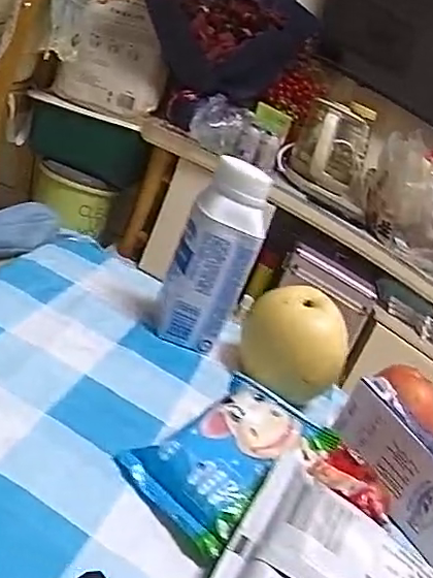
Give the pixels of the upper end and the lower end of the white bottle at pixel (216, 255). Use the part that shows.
(251, 164) and (175, 345)
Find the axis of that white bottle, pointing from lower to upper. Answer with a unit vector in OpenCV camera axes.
(0.44, -0.86, -0.26)
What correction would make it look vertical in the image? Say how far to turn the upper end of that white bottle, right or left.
turn it 23° left
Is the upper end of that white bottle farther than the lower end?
no
